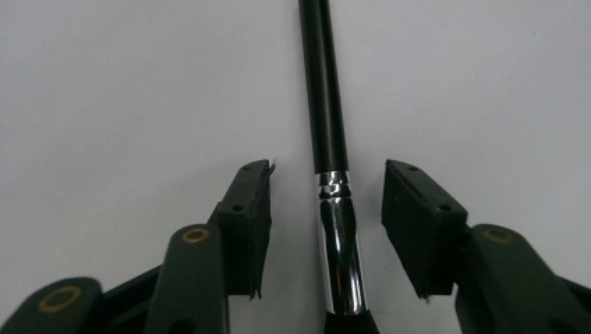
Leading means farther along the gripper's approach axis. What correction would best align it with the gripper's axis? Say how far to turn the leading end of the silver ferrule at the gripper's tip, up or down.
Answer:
turn it down by 62 degrees
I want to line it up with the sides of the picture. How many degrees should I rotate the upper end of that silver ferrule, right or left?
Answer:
turn it right by 6 degrees
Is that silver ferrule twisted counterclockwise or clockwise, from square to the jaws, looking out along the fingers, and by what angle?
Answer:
counterclockwise by 6 degrees
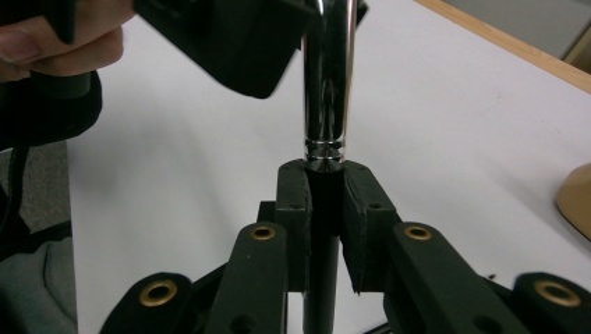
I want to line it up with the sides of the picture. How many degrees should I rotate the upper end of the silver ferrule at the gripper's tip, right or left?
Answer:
turn it left by 3 degrees
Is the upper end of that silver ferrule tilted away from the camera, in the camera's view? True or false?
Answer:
false
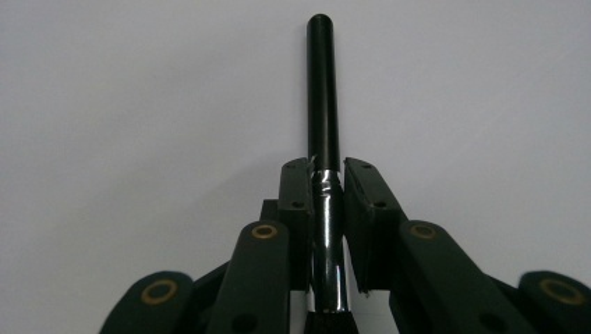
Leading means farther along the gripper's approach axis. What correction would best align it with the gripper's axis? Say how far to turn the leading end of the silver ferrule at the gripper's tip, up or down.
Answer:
turn it down by 52 degrees
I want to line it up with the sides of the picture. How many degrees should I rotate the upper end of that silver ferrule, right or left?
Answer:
0 degrees
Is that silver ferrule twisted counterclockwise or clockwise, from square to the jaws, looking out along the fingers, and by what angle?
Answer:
clockwise by 3 degrees
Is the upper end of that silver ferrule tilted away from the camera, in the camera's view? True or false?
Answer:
true
